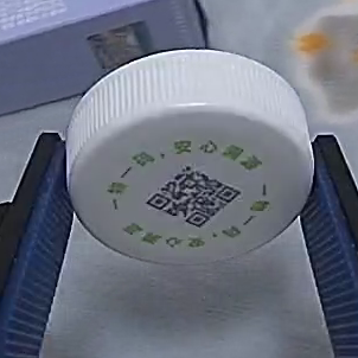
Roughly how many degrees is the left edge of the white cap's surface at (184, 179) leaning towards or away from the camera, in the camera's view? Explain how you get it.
Normal (right, down, forward): (0.03, 0.72, -0.69)
Result: towards the camera by 3 degrees
